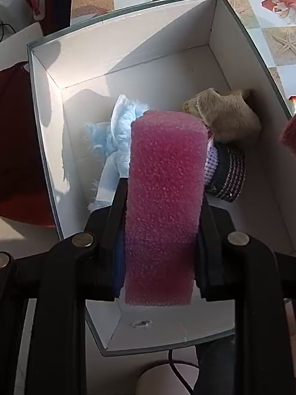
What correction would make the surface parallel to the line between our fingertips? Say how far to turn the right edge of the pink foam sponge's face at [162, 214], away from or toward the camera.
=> Turn it 1 deg away from the camera.
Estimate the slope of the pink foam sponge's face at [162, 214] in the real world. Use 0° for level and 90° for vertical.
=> 23 deg.
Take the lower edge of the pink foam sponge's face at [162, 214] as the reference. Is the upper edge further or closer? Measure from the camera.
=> Closer.
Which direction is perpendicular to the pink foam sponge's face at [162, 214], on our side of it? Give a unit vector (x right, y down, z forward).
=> [-0.04, 0.36, -0.93]
